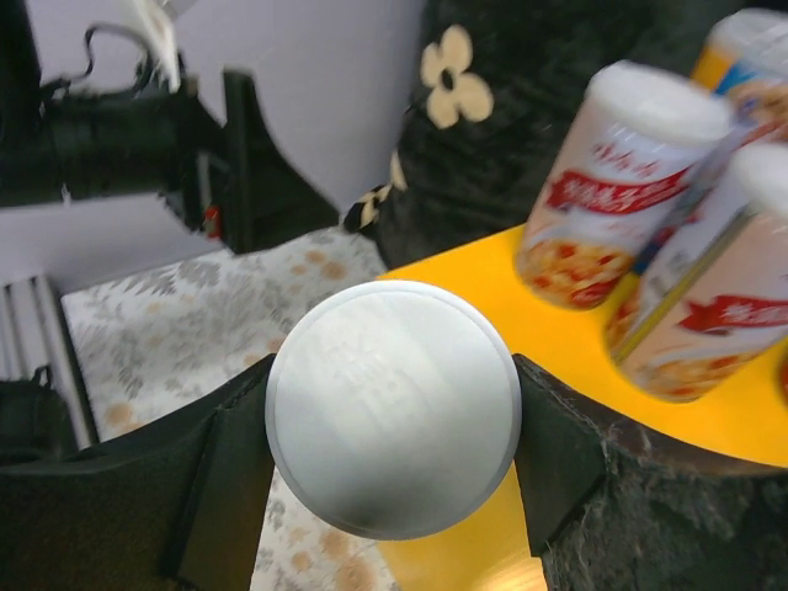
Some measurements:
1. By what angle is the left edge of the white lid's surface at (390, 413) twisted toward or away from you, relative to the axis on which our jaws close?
0 deg
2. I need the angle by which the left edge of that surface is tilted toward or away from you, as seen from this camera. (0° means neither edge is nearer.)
1 deg away
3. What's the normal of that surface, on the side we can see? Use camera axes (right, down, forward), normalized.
[-0.01, -0.16, -0.99]
